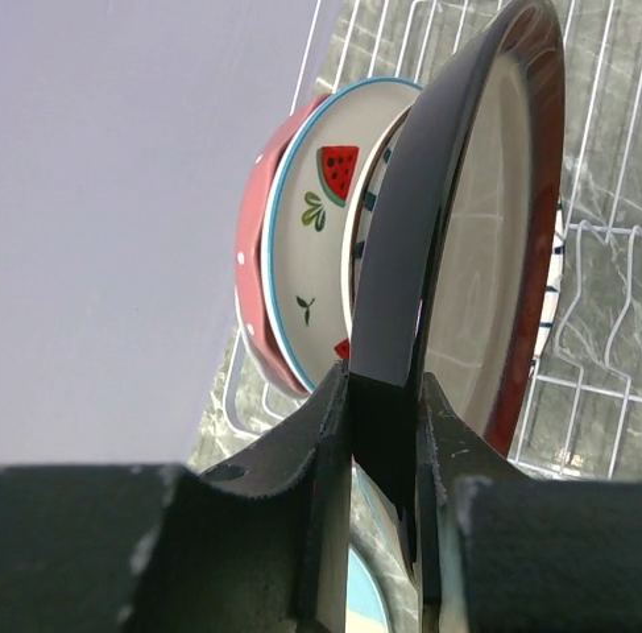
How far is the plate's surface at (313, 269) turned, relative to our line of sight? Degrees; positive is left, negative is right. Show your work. Normal (right, down, forward): [0.68, 0.11, -0.72]
Result: -42
